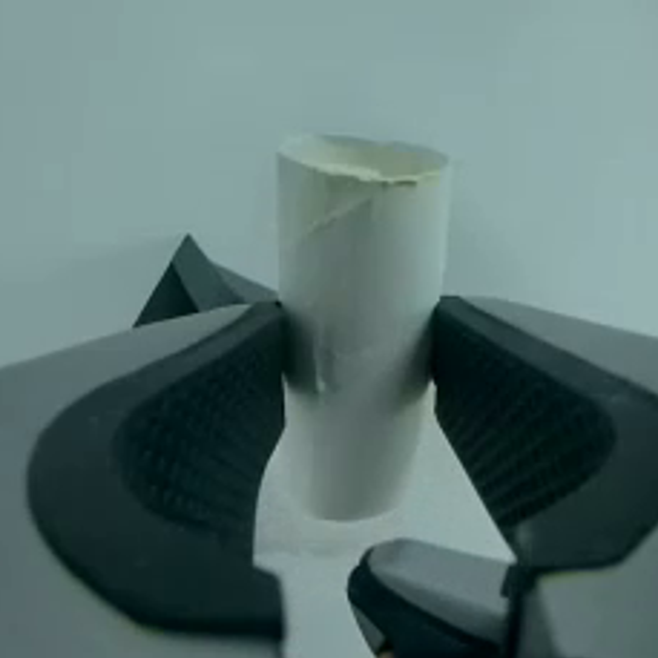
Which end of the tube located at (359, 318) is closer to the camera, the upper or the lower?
Upper
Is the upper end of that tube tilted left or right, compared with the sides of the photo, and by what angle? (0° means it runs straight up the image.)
0°
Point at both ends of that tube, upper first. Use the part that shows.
(357, 136) and (359, 521)
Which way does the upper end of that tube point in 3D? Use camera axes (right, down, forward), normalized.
x=-0.03, y=-0.79, z=-0.61
